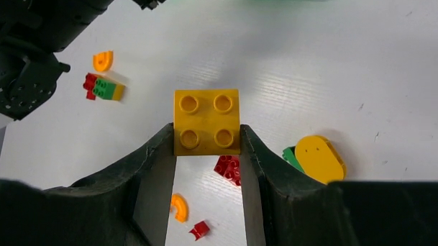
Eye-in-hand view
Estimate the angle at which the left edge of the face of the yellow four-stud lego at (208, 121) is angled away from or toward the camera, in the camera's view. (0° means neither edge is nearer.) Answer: 0 degrees
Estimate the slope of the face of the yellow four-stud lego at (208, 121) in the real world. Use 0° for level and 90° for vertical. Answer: 32 degrees
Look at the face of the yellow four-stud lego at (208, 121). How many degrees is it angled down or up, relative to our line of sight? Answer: 2 degrees up
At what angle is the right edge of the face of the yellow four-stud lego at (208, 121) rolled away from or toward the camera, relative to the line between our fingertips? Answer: 3 degrees away from the camera
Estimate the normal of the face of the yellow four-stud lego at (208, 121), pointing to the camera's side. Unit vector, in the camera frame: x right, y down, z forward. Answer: (0.04, -0.03, -1.00)
